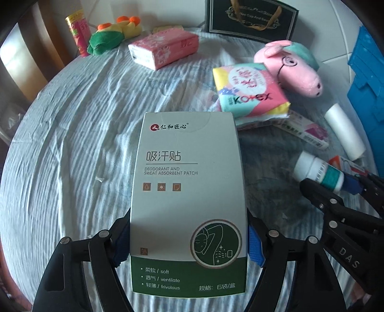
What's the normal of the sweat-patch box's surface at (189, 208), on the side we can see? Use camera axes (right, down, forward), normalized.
[-0.01, -0.44, -0.90]

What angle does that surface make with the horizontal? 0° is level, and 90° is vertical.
1°

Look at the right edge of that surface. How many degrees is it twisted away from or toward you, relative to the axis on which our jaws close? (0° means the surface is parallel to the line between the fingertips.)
Toward me by 2°

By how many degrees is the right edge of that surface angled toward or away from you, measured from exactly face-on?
Toward me by 1°

